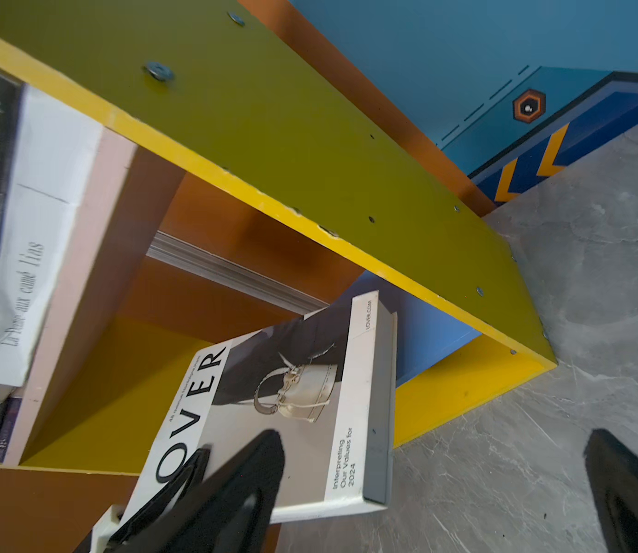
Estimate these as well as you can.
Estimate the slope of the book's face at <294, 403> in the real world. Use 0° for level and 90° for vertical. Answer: 20°
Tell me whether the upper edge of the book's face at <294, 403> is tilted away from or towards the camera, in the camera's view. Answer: away
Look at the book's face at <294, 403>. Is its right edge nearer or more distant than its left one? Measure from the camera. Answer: nearer
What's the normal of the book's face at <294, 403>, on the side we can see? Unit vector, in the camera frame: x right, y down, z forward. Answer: x=-0.63, y=-0.56, z=-0.53
